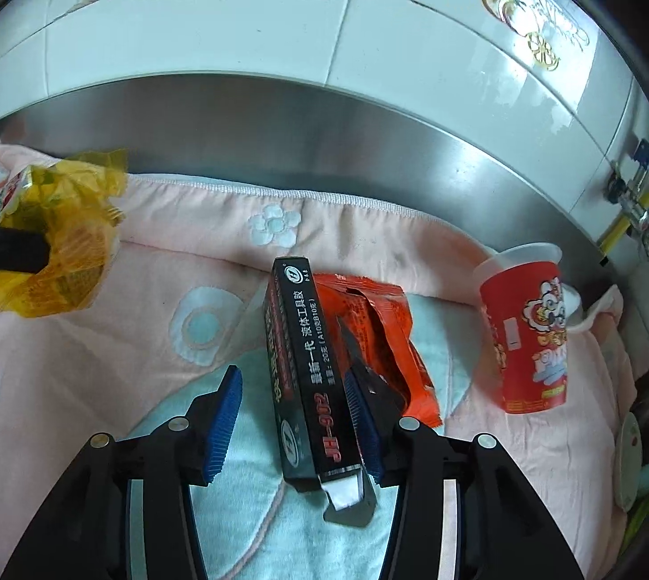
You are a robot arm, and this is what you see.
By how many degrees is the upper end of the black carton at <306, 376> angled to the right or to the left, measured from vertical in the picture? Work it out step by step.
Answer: Ends: upper <286, 256>; lower <324, 494>
Result: Left by 9°.
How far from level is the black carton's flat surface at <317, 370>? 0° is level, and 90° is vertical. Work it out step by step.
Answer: Normal (right, down, forward): x=0.22, y=-0.62, z=-0.76
Up: x=0.27, y=-0.60, z=-0.75
Result: 3°.
